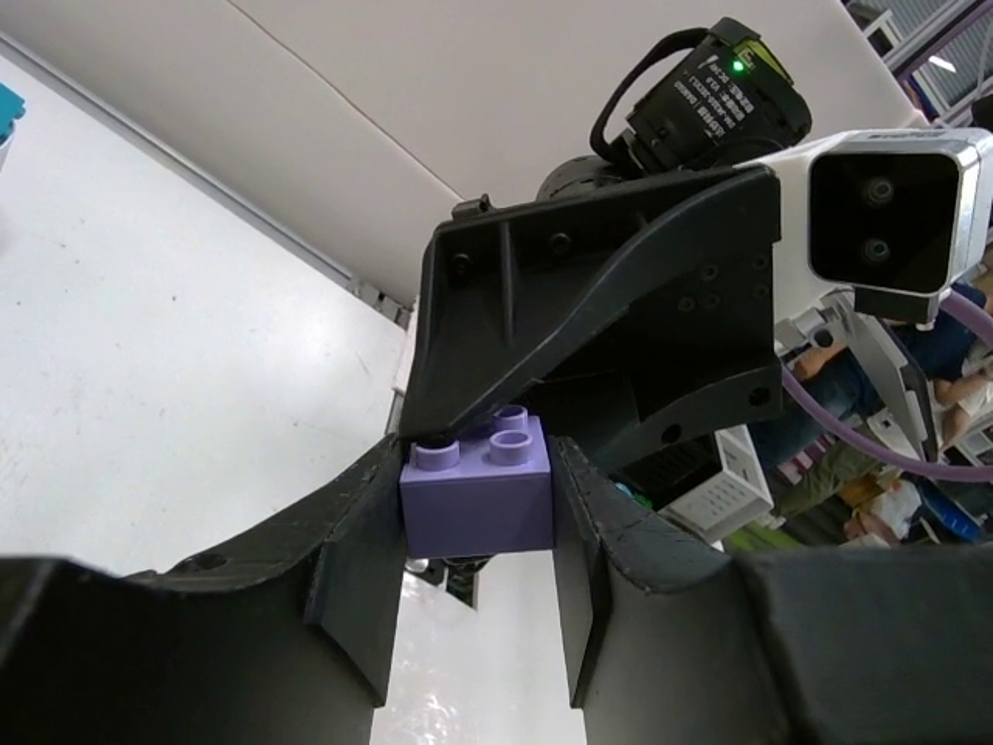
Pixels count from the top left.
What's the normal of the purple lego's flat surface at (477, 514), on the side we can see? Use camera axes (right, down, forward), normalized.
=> x=0.03, y=0.40, z=-0.92
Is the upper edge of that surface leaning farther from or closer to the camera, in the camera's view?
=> closer to the camera
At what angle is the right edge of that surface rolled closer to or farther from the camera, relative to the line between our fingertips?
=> farther from the camera by 2°
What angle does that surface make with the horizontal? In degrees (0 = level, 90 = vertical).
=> 77°
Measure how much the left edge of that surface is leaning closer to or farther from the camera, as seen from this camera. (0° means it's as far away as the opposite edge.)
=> 0°
